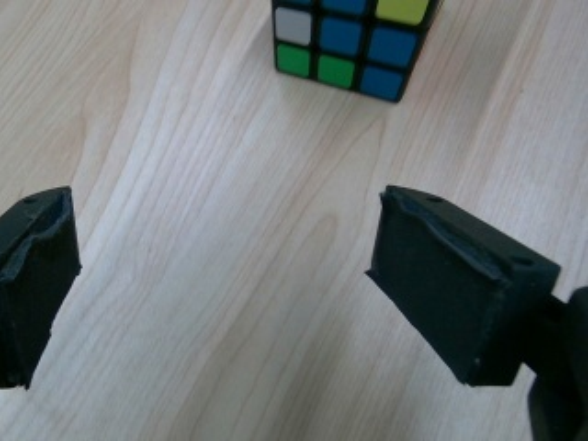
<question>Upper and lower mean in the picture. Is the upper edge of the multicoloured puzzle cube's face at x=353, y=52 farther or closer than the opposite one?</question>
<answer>closer</answer>
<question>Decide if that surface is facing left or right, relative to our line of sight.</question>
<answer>left</answer>
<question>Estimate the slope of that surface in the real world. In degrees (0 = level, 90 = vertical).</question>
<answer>86 degrees</answer>
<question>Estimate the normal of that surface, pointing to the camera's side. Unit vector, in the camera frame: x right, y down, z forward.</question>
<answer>(-0.39, 0.83, -0.40)</answer>
